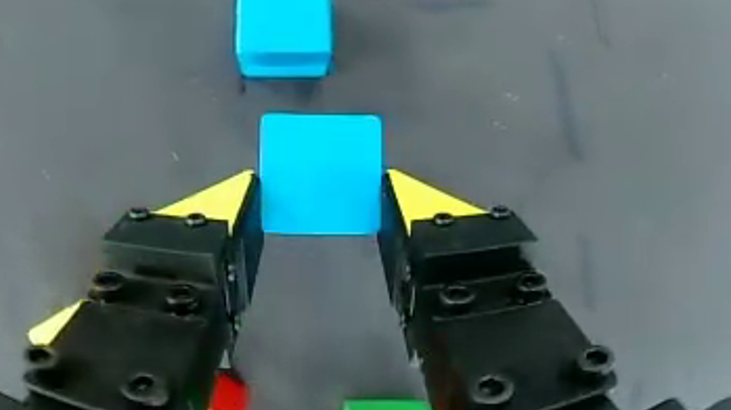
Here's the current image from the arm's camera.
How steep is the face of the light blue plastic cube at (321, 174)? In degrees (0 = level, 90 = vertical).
4 degrees.

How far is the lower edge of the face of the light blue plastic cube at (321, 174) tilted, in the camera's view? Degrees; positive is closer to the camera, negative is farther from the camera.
-2

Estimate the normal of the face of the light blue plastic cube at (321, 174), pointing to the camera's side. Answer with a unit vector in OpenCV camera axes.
x=0.12, y=0.10, z=-0.99

